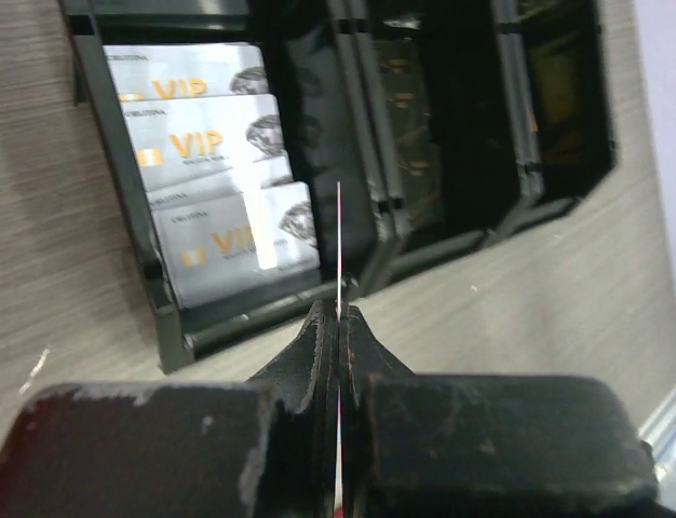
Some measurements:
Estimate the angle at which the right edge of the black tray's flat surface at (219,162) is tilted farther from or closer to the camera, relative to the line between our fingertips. 31° farther.
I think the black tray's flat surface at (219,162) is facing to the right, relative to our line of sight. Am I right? Yep.
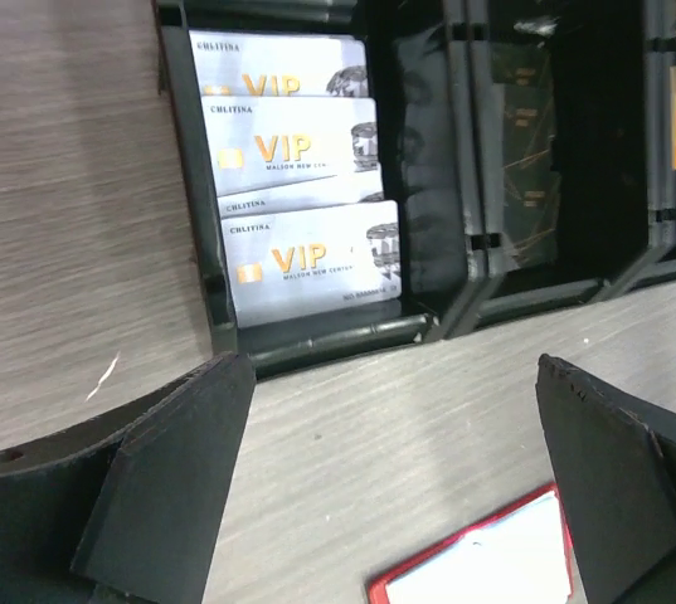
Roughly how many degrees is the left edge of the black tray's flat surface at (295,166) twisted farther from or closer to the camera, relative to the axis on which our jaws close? 25° closer.
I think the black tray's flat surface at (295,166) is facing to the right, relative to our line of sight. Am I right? Yep.
